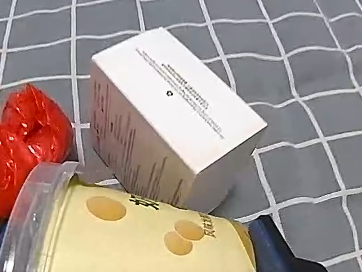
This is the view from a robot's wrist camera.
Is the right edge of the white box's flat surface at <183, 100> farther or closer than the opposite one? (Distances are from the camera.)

farther

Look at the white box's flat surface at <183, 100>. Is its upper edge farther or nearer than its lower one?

farther

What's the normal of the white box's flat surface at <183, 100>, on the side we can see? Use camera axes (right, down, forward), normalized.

(0.14, -0.55, -0.82)

